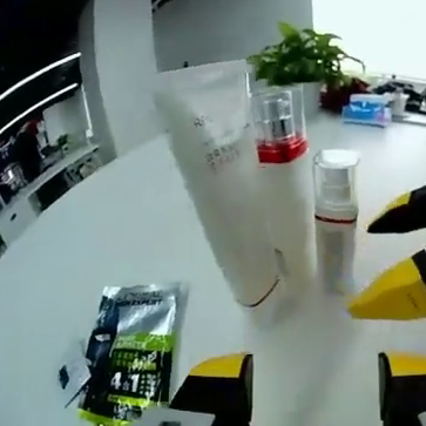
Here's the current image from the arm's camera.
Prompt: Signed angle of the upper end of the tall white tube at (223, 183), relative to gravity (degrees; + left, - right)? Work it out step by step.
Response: Ends: upper (198, 61); lower (260, 304)
Axis, lower to upper (right, down, forward): [-0.29, -0.84, -0.45]
Up: [-0.27, -0.83, -0.49]
Result: 1

